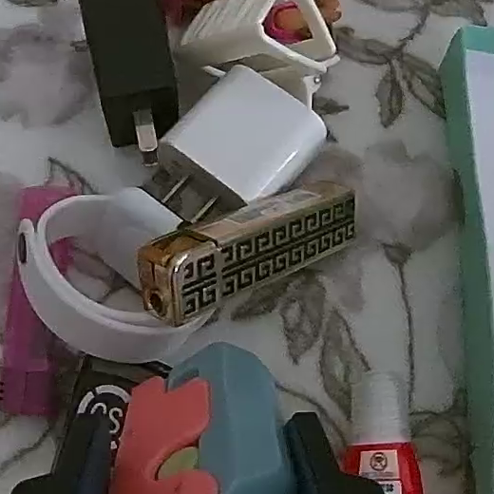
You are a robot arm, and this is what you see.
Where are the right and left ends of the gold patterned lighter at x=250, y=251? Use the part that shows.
x=359, y=206 and x=140, y=296
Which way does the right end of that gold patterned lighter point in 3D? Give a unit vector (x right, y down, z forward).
(0.72, -0.29, 0.63)
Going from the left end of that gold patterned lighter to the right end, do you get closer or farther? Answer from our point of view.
farther
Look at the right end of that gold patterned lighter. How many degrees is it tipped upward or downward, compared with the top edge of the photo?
22 degrees upward
